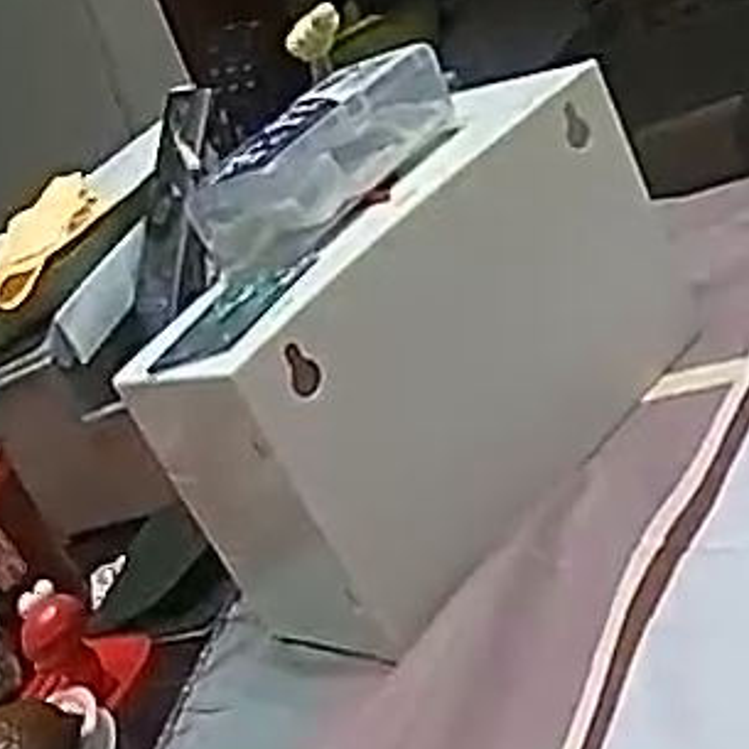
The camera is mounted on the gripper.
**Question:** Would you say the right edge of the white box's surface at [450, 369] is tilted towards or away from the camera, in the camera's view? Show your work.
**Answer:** Normal (right, down, forward): x=0.57, y=-0.01, z=-0.82
Result: away from the camera

